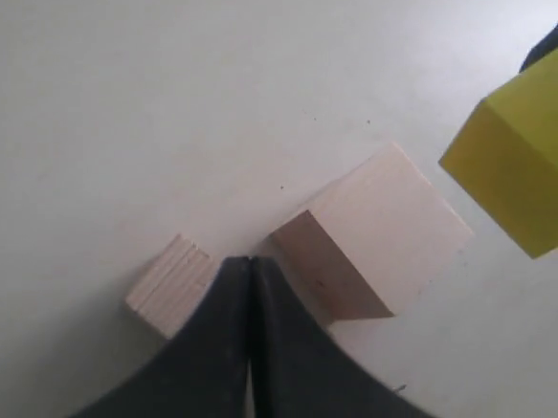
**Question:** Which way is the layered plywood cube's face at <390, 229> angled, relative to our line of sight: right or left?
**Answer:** Right.

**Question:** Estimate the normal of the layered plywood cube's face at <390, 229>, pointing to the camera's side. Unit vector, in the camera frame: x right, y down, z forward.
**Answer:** [0.27, -0.25, -0.93]

